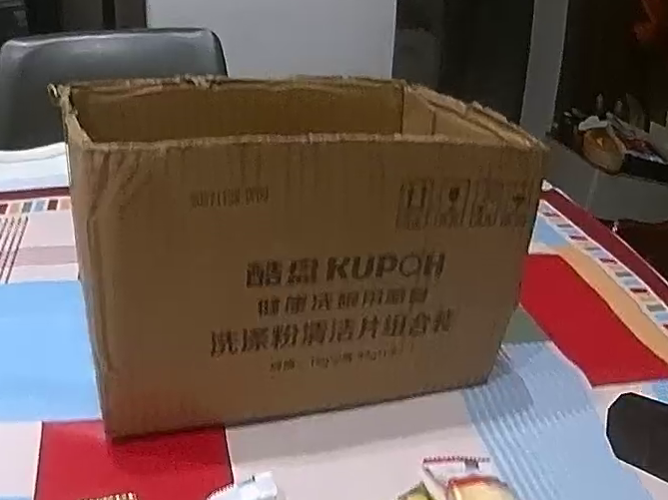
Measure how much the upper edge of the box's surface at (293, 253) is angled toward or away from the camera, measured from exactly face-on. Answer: toward the camera by 29 degrees
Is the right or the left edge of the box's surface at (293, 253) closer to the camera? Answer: the left edge
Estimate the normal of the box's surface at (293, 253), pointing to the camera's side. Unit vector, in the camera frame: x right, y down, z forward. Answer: [0.39, 0.45, -0.81]
